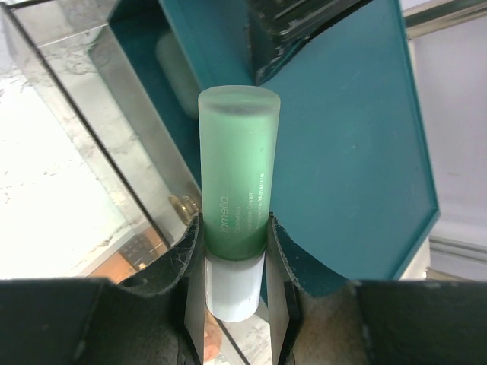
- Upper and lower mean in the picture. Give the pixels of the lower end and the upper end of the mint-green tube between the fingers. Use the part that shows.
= (231, 260) and (241, 85)
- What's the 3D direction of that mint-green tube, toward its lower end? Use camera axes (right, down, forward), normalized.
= x=-0.06, y=0.88, z=0.47
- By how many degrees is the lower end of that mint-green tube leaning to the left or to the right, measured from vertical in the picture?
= Left by 3°
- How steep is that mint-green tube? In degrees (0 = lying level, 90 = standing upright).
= 21°
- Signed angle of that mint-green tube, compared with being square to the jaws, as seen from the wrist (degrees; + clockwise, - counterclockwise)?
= 4
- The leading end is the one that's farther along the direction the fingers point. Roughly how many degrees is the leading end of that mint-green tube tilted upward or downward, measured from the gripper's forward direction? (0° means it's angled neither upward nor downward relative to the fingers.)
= Up by 69°
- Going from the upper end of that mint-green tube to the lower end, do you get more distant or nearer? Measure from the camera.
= More distant
